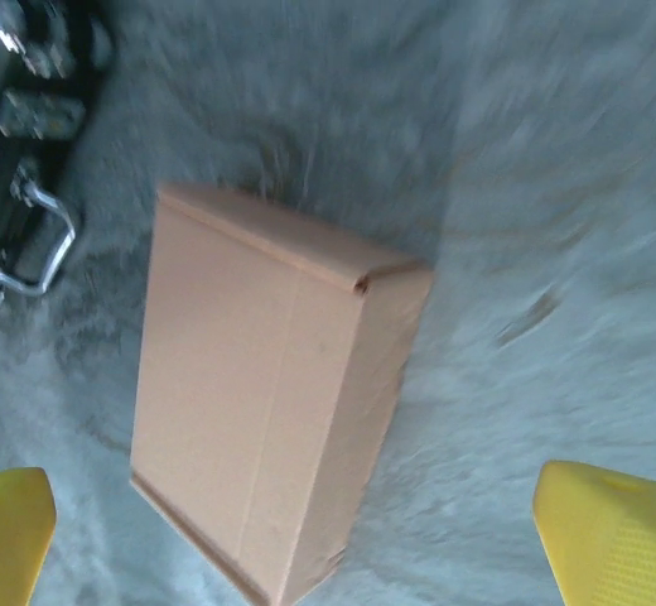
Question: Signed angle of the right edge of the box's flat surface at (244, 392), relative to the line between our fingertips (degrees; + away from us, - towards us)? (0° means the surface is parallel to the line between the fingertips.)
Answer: -41

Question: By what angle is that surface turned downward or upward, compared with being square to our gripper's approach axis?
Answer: Upward by 13°

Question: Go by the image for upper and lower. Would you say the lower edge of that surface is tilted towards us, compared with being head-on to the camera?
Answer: No

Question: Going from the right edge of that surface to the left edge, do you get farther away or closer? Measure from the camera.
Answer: Farther away

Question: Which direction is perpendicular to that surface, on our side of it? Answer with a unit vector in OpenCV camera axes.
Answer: [-0.59, 0.17, -0.79]

